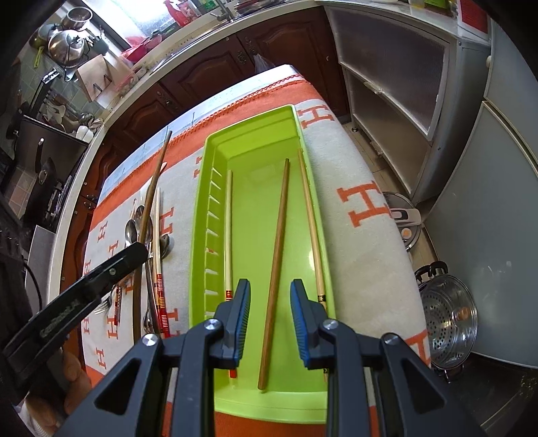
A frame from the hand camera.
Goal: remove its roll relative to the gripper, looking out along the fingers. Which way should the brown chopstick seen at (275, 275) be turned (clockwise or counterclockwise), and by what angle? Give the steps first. Ends: upper (287, 158); lower (261, 389)
Axis, lower to upper (right, down, forward): [0.12, -0.92, 0.39]
Fingers: [0.00, -0.19, 0.98]
Result: turn it counterclockwise by 8 degrees
